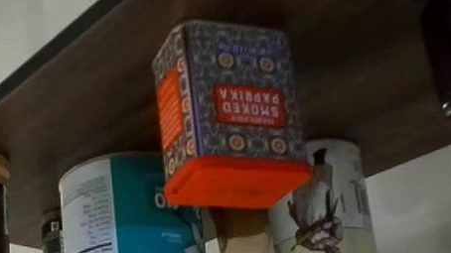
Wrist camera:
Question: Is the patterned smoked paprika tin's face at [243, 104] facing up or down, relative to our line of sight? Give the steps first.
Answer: Normal (right, down, forward): (0.46, -0.42, -0.78)
Result: up

